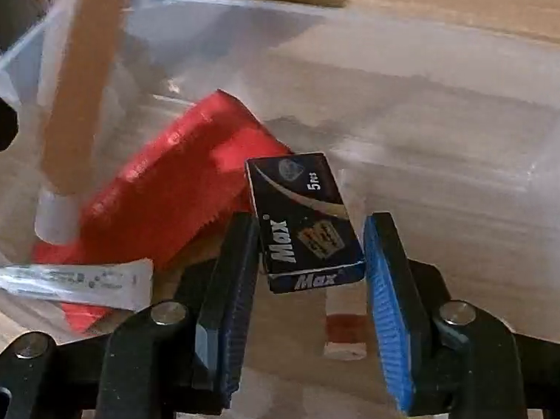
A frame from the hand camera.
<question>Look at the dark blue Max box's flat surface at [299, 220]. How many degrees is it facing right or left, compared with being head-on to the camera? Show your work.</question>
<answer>Normal (right, down, forward): x=0.09, y=-0.66, z=-0.75
Result: 9° right</answer>
